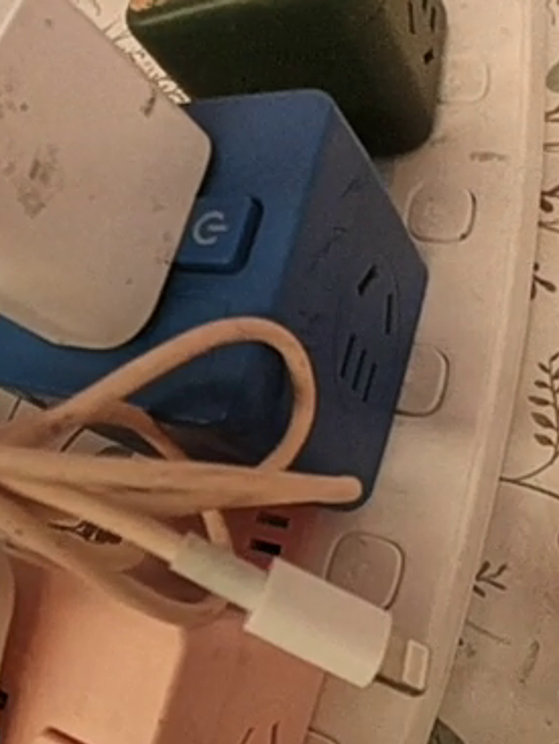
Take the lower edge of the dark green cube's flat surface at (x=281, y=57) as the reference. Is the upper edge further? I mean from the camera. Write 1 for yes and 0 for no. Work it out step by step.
Normal (right, down, forward): x=-0.21, y=0.93, z=-0.31
Result: 0
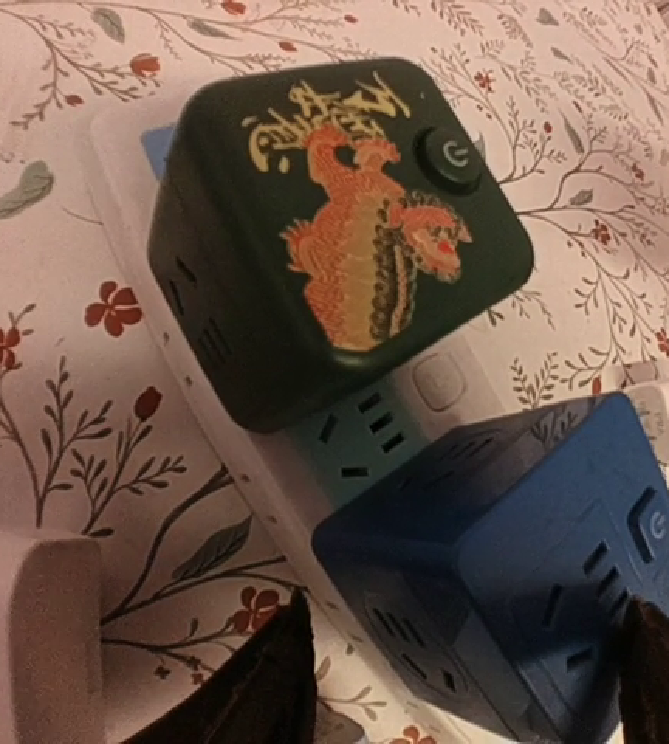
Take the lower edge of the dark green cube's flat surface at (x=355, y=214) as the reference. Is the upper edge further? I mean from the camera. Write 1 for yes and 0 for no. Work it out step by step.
Normal (right, down, forward): x=0.38, y=-0.23, z=-0.90
Result: 1
